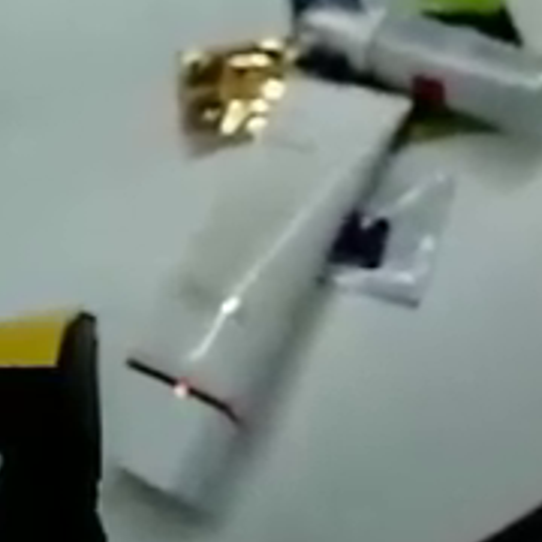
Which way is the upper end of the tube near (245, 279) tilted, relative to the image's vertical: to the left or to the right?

Right.

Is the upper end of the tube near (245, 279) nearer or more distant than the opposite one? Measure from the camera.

More distant.

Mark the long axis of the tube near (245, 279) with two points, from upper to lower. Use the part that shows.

(357, 75) and (140, 481)

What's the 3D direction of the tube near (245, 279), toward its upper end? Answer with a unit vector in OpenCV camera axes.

[0.41, -0.79, 0.45]

